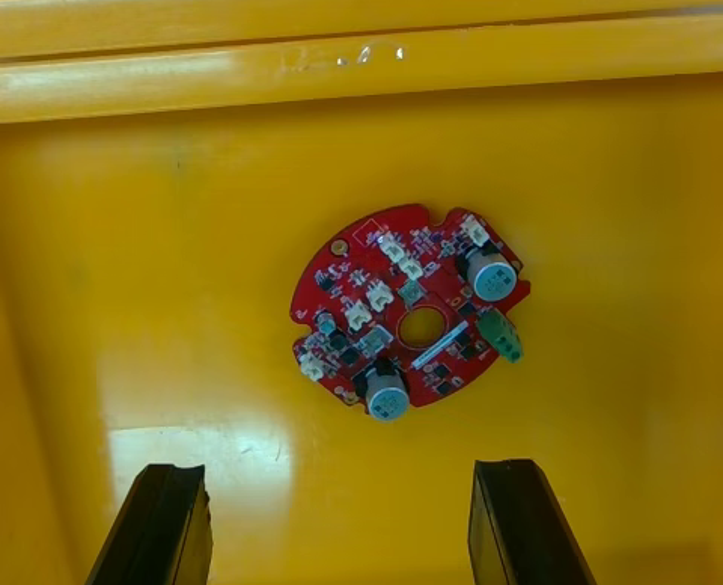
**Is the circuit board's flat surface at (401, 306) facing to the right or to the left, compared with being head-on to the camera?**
Right

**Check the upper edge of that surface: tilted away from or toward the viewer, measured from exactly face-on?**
Toward

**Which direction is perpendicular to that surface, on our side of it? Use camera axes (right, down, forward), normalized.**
(0.15, 0.46, -0.87)

